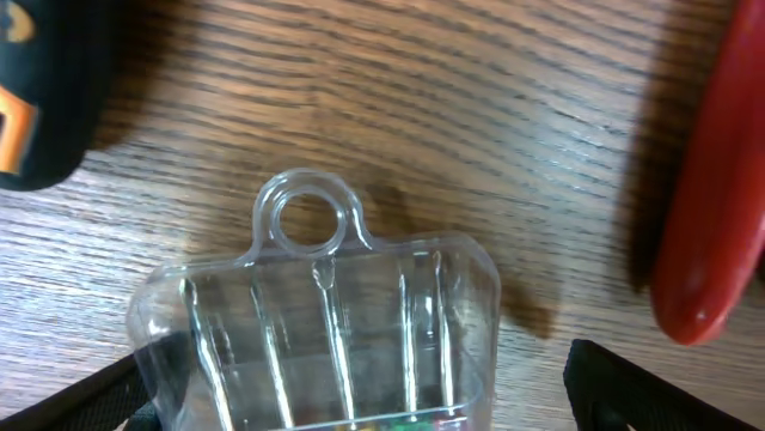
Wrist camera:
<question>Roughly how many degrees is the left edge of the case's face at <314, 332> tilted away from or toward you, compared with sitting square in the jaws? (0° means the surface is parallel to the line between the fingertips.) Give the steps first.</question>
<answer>Normal (right, down, forward): [0.10, 0.16, -0.98]
Line between the fingertips: [1.00, 0.01, 0.00]
Result: Toward by 6°</answer>
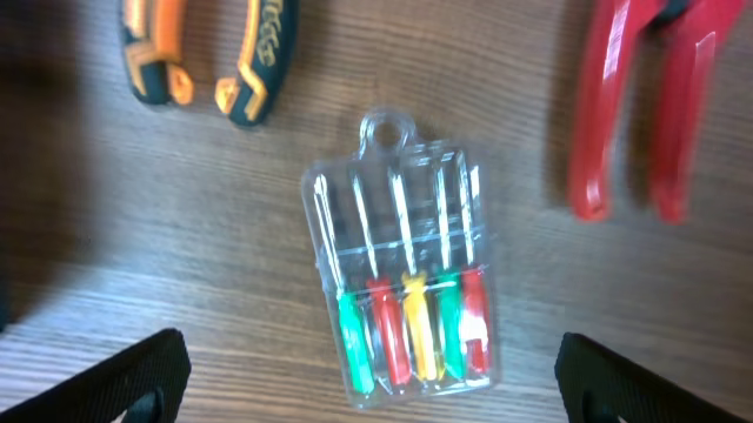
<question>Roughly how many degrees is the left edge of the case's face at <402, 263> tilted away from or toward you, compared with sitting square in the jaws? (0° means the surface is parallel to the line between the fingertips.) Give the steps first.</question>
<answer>Normal (right, down, forward): [0.02, 0.25, -0.97]
Line between the fingertips: [1.00, 0.01, 0.00]
Result: Toward by 1°</answer>
